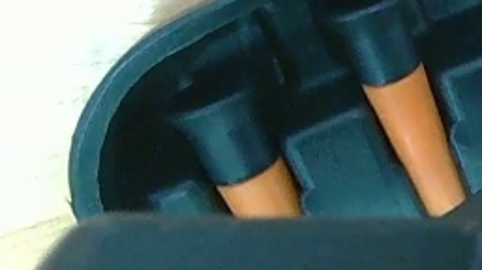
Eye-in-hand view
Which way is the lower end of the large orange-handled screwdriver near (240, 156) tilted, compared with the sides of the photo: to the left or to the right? right
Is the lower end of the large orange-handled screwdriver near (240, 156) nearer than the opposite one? no
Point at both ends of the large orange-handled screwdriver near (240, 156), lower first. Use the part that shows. (285, 225) and (195, 85)
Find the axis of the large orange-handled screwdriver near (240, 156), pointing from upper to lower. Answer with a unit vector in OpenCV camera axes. [0.49, 0.82, 0.30]
